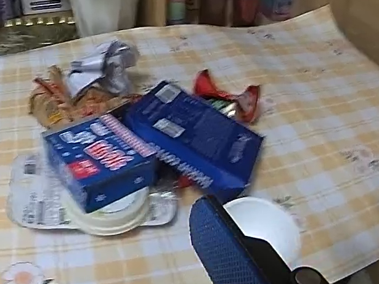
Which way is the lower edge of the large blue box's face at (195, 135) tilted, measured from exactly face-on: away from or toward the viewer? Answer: Toward.
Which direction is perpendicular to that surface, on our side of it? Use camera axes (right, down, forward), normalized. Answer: [0.38, -0.75, -0.54]
